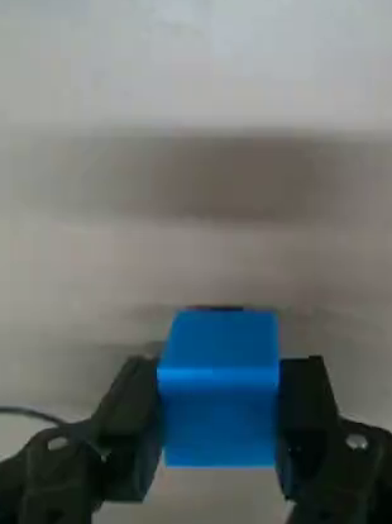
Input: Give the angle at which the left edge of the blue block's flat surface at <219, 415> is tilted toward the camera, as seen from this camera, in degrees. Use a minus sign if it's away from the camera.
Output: -5
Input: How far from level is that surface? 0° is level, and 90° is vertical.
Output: 4 degrees
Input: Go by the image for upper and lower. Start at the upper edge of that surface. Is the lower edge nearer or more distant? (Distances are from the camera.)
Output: more distant
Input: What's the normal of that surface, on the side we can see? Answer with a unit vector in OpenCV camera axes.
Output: x=-0.12, y=0.39, z=-0.91
